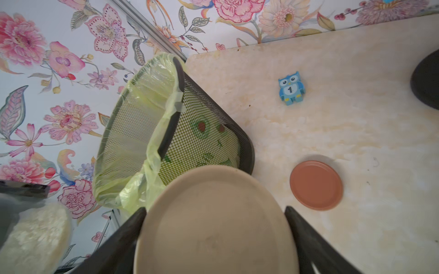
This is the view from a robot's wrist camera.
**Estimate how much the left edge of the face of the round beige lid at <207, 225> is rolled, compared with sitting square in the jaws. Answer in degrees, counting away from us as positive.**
0

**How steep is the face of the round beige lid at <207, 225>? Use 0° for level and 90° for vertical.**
37°

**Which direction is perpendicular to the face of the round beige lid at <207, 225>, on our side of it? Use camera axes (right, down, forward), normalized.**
[0.02, -0.32, -0.95]

